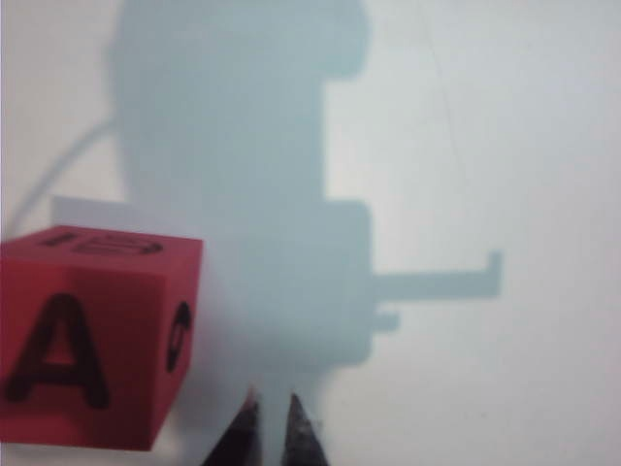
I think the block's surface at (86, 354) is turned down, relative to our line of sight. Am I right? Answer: yes
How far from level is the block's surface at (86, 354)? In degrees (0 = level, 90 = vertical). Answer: 2 degrees
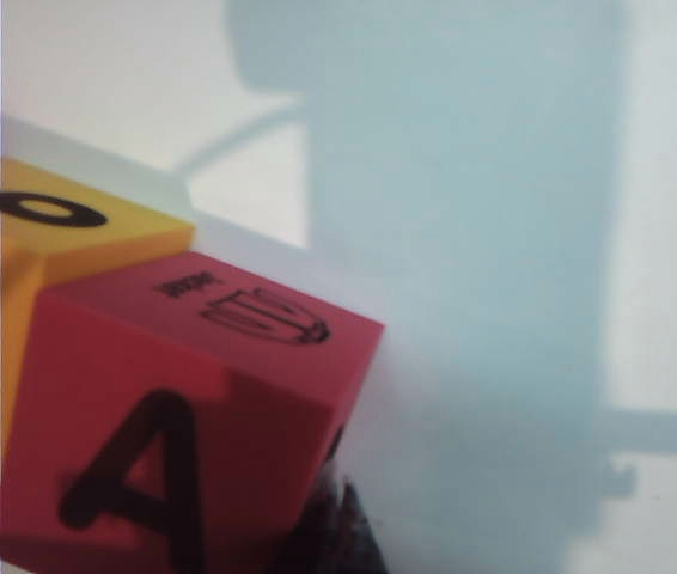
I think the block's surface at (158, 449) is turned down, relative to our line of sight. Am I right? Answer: yes
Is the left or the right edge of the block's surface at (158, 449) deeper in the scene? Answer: left
